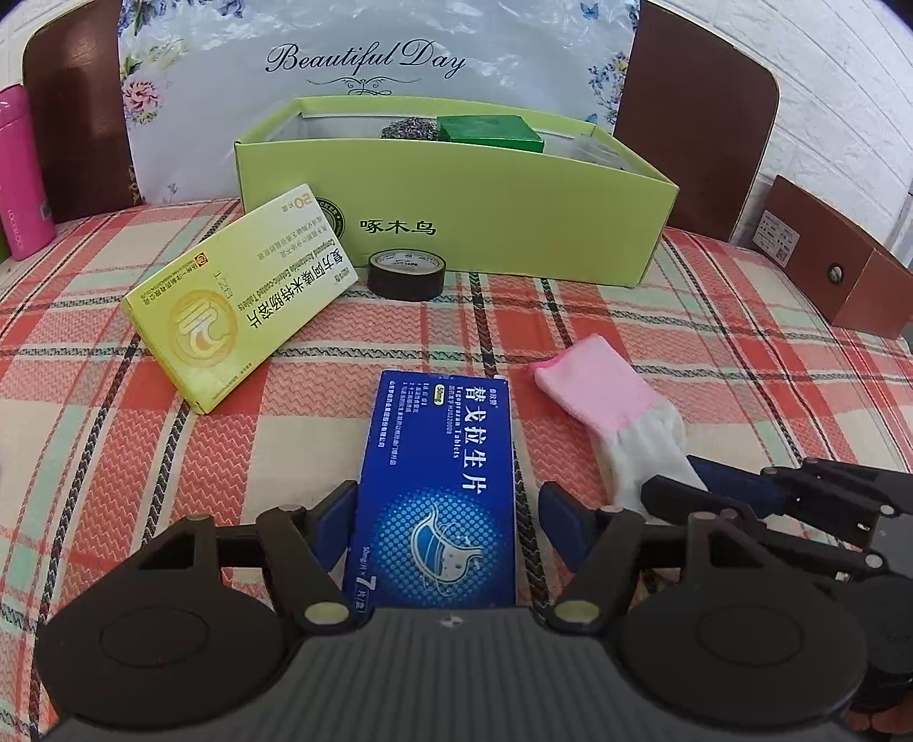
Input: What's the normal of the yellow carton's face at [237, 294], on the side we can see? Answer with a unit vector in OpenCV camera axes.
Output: [0.78, -0.03, -0.63]
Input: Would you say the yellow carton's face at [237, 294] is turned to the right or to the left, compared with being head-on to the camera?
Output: to the right
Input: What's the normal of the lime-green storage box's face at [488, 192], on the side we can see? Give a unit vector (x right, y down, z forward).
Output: [0.08, 0.76, -0.65]
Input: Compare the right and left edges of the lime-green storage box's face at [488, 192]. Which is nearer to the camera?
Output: the left edge
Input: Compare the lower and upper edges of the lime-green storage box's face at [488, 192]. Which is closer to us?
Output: the upper edge
